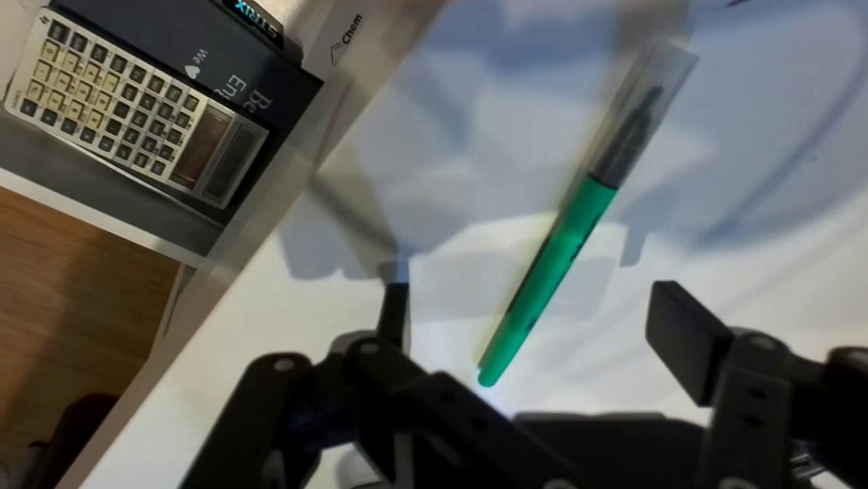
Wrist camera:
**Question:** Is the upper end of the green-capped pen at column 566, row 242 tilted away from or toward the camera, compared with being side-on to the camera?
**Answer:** toward

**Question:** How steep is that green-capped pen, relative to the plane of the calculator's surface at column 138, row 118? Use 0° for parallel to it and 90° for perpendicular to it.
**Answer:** 2°

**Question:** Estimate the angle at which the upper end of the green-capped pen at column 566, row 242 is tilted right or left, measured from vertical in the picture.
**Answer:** 31° right

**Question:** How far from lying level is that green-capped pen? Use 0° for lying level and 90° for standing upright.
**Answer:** 0°

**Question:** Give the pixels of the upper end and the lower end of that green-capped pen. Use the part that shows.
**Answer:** column 661, row 87 and column 480, row 384

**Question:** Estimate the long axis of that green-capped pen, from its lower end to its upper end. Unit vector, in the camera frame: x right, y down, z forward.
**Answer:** (0.36, -0.80, -0.48)

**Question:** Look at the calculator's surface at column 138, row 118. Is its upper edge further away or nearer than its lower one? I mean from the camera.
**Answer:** nearer

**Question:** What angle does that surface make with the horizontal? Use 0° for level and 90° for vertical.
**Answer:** 2°

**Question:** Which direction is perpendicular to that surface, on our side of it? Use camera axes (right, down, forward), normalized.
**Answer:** (0.22, 0.54, -0.81)

